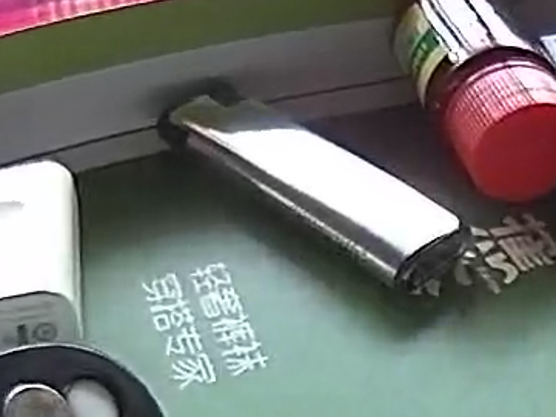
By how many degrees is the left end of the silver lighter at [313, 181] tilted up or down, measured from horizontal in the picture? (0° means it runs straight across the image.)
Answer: up by 32°
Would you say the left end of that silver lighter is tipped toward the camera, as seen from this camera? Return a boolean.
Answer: false
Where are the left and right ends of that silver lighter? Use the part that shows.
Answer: [175, 95] and [450, 270]
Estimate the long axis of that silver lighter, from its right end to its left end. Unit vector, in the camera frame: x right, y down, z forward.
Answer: x=-0.67, y=-0.46, z=0.59
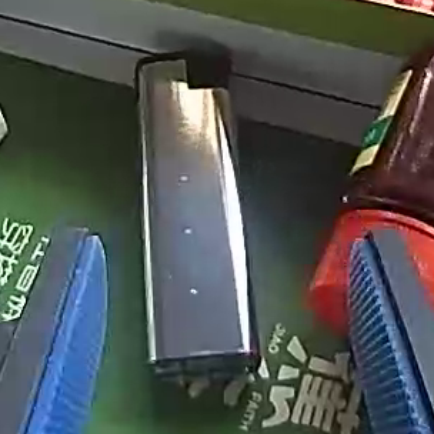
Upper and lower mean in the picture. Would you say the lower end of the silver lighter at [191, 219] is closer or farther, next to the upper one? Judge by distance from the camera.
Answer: closer
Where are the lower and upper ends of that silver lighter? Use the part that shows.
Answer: [206, 383] and [177, 55]
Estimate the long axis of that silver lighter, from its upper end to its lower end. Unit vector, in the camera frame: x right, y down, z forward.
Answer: x=0.09, y=0.87, z=-0.49
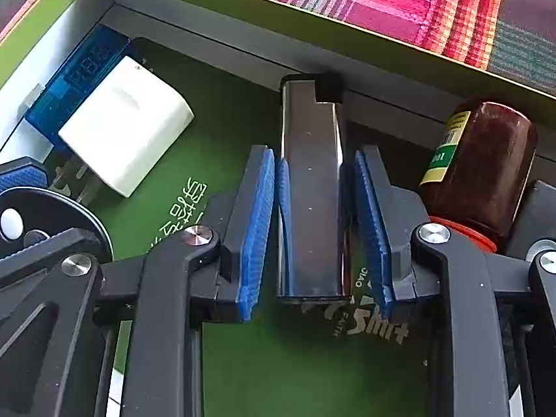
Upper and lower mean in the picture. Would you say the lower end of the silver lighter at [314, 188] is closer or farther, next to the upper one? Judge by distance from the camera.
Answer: closer
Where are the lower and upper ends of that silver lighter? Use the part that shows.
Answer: [315, 302] and [313, 72]
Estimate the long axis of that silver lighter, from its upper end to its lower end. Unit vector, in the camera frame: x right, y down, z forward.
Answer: x=-0.02, y=0.98, z=-0.20
